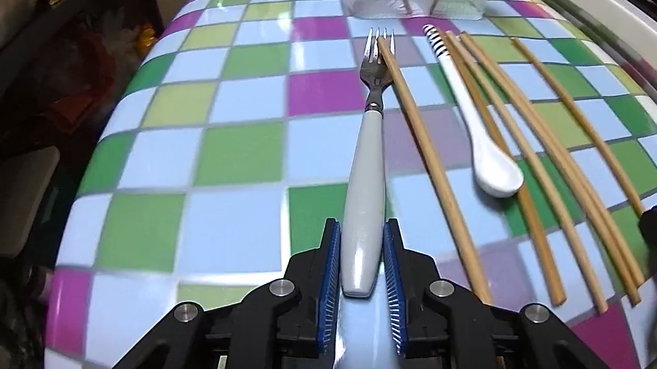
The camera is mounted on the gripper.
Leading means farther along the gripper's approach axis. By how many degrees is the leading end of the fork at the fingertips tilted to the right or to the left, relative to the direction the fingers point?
5 degrees to the right.
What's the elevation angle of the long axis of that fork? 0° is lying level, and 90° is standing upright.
5 degrees.
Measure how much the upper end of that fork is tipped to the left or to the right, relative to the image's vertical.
4 degrees to the right.
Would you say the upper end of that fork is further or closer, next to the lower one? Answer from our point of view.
Further.
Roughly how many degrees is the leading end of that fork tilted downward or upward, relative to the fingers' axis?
28 degrees upward.
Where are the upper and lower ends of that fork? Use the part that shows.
(378, 31) and (359, 298)
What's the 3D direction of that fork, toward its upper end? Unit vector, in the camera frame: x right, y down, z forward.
(0.14, -0.77, 0.63)
